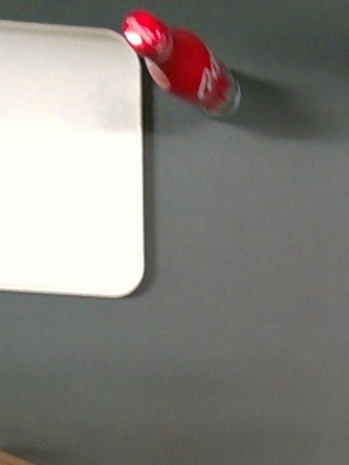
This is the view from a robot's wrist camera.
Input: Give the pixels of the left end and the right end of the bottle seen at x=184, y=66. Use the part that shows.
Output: x=124, y=21 and x=237, y=106
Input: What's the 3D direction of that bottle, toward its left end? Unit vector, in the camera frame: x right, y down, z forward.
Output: x=-0.51, y=-0.08, z=-0.86
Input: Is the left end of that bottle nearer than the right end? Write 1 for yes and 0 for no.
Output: 1
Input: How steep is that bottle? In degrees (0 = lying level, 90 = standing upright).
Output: 76°
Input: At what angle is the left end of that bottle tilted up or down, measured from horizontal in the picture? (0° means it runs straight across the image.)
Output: up by 37°
